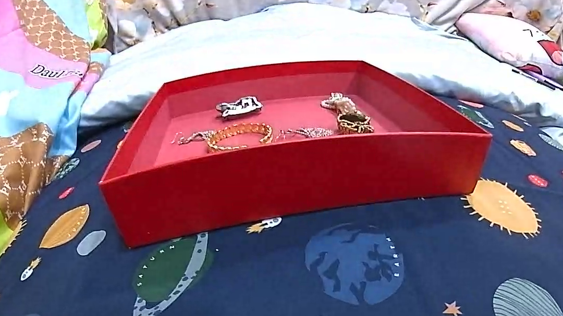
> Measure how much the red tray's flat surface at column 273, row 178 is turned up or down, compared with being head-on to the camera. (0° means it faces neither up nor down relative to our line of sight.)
down by 32°
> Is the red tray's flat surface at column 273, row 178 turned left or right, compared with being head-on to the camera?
right
